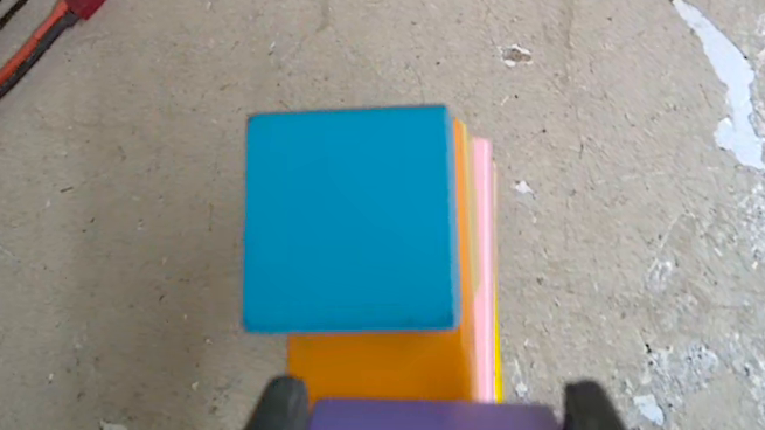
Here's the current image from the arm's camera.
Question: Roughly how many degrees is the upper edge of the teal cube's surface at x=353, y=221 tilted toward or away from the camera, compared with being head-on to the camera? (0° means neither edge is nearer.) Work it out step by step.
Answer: Normal (right, down, forward): x=-0.13, y=0.00, z=-0.99
Result: 0°.

